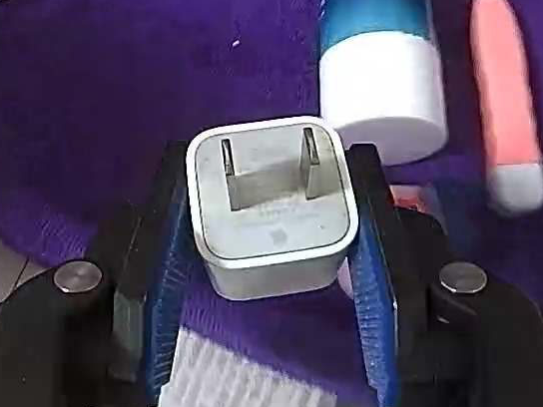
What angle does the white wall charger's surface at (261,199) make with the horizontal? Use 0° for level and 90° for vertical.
5°
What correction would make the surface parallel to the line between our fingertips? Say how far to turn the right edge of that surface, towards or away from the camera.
Turn it away from the camera by 2°
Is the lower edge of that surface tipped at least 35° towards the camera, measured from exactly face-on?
No
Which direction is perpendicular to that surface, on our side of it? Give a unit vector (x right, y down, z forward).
x=-0.04, y=-0.38, z=-0.92
